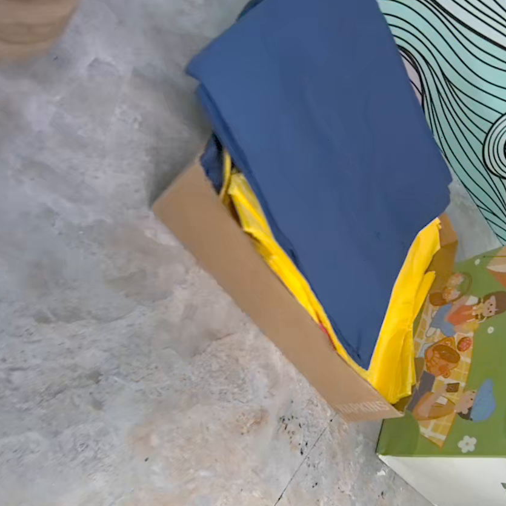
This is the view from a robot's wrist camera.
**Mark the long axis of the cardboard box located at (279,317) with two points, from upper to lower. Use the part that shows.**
(166,187) and (381,434)

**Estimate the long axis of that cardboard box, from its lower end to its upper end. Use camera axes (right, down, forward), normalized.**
x=-0.65, y=-0.73, z=-0.20

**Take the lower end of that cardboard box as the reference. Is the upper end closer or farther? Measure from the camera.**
Closer

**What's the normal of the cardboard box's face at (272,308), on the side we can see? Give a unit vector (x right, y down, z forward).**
x=-0.55, y=0.64, z=-0.54

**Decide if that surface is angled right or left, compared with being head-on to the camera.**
Left

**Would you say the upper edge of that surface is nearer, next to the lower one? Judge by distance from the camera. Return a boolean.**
True

